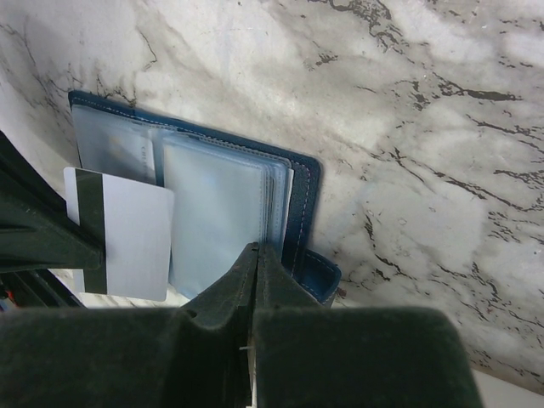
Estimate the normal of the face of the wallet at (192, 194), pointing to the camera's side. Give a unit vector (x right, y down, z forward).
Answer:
[-0.50, 0.33, -0.80]
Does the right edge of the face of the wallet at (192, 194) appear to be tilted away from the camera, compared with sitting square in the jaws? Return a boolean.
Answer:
False
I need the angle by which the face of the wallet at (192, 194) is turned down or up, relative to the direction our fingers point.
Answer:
27 deg up.
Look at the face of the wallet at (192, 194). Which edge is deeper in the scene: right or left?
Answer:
Left.
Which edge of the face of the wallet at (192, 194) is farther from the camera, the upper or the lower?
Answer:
Lower.
